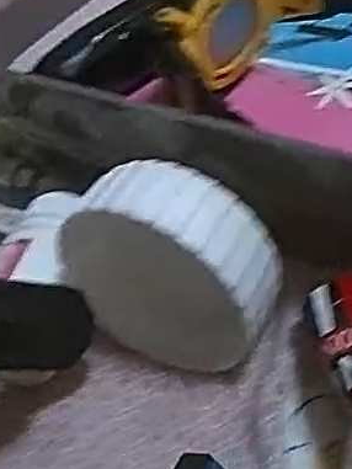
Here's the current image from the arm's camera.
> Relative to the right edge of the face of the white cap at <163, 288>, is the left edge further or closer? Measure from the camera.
Further
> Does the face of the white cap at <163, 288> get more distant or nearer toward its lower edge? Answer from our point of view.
More distant
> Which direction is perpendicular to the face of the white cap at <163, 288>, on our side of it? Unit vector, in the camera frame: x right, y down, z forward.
x=-0.46, y=0.61, z=-0.64
